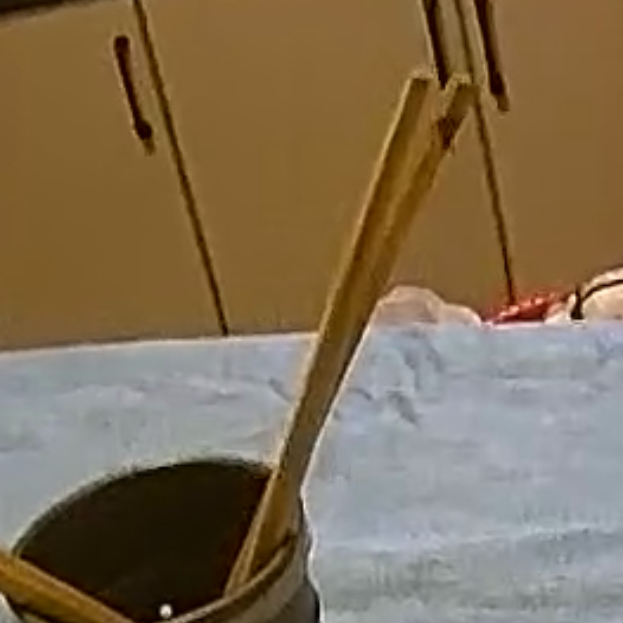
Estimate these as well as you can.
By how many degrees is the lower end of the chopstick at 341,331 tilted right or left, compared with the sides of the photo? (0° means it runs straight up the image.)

Left by 21 deg

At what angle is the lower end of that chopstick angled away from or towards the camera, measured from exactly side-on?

Away by 14 deg

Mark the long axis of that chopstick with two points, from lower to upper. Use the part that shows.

242,592 and 446,73

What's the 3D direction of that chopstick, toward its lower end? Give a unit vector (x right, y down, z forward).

x=-0.35, y=0.91, z=0.23

